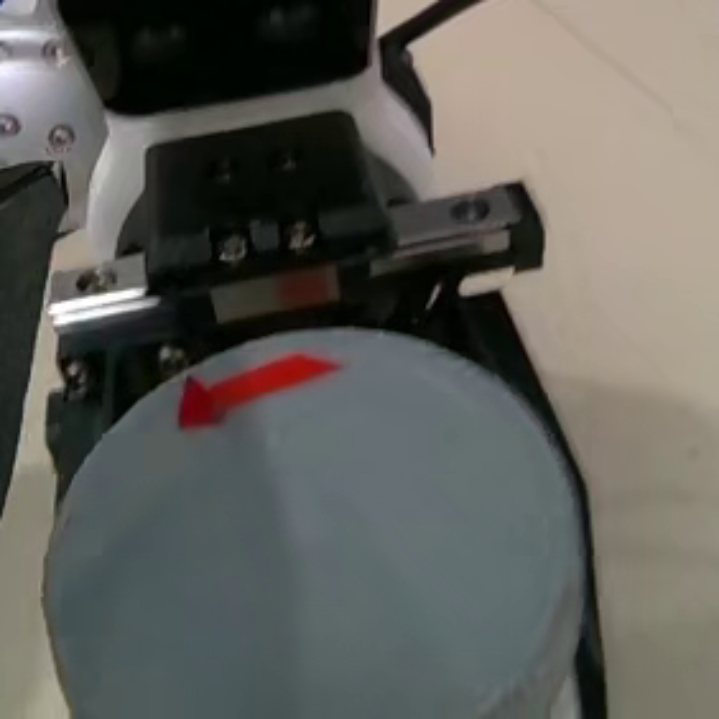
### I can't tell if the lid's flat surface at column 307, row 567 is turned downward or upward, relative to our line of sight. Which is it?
up

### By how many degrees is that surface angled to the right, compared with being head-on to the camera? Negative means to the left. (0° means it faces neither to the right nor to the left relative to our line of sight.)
-12

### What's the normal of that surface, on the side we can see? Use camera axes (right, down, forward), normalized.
(-0.15, -0.66, -0.74)

